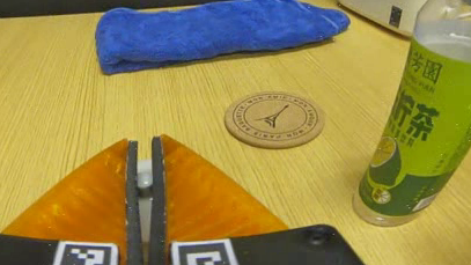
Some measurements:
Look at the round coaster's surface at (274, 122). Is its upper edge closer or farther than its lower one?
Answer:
Farther.
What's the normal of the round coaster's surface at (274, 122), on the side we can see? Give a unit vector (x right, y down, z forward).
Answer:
[0.03, -0.76, -0.65]
